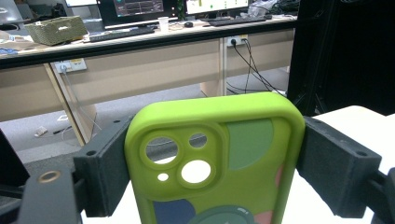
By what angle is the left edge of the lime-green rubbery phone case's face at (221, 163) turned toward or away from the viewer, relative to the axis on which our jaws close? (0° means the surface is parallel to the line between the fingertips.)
Toward by 6°.
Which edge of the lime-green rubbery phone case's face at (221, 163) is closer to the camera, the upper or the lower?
Upper.
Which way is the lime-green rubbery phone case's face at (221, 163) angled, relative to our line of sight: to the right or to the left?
Right.
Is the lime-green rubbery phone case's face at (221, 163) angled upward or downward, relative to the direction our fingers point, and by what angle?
Down by 3°.
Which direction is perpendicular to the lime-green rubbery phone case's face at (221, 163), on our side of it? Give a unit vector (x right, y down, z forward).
[0.11, 0.35, -0.93]
